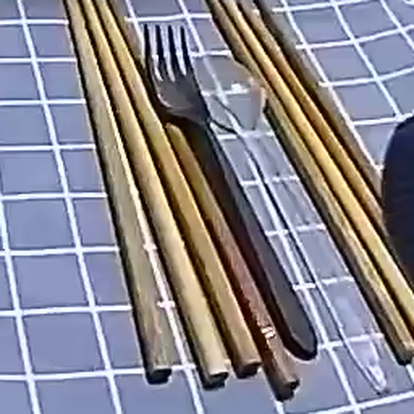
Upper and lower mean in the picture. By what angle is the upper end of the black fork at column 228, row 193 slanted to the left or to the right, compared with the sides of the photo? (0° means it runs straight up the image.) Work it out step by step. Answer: Ends: upper column 145, row 28; lower column 309, row 357
Result: To the left by 26°.
